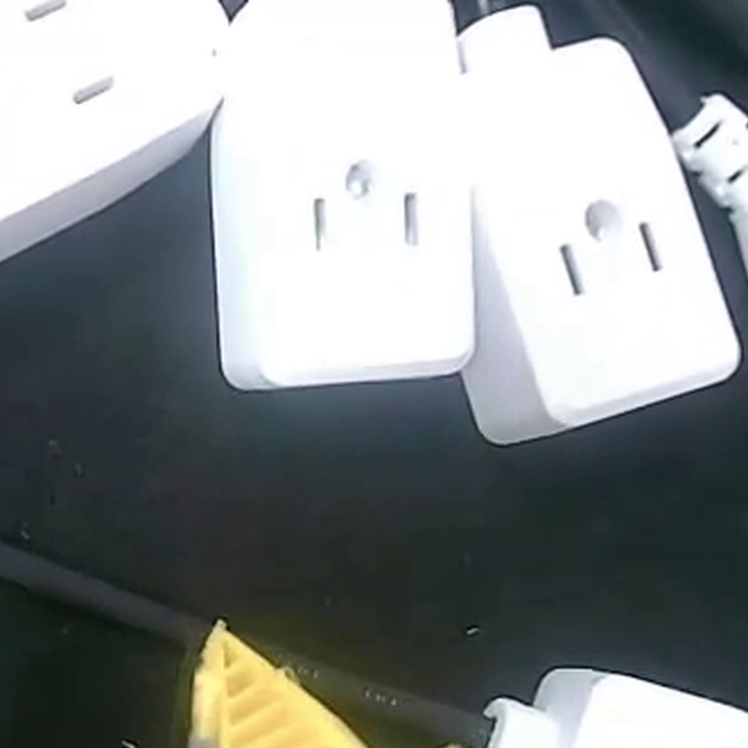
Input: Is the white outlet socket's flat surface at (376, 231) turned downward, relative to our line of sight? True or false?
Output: false
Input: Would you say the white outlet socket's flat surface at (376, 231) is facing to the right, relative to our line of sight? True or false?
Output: true
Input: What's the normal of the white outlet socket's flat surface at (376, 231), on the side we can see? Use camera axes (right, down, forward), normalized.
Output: x=0.38, y=-0.12, z=-0.92
